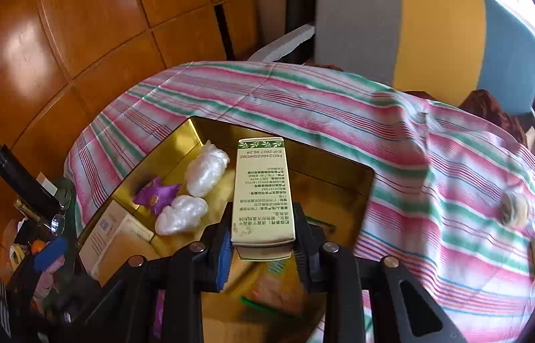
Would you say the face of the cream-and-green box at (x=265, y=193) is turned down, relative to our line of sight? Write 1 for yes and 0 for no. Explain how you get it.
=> Normal (right, down, forward): (0.03, -0.63, -0.78)
Result: 0
